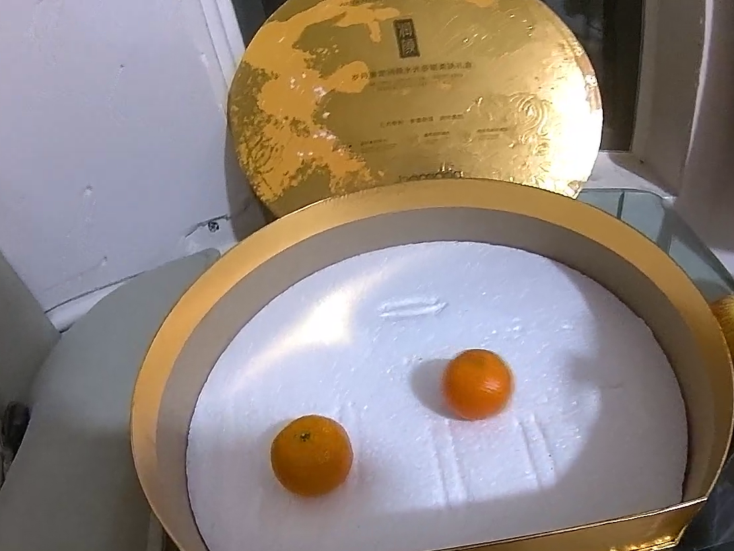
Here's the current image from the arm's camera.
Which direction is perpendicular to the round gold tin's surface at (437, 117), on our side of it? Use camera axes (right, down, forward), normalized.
[-0.08, 0.03, -1.00]
